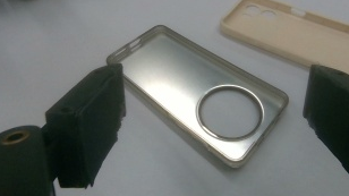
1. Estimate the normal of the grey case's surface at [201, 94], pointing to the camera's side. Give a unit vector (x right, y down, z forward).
x=-0.09, y=-0.58, z=-0.81
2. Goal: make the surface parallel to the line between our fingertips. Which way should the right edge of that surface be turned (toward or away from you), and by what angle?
turn it 3° away from me
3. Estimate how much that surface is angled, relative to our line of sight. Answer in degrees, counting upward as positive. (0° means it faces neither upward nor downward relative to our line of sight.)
36
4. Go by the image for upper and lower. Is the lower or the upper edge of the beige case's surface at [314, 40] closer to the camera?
the lower edge
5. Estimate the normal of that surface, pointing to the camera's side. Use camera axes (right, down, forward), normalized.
x=-0.10, y=-0.59, z=-0.80
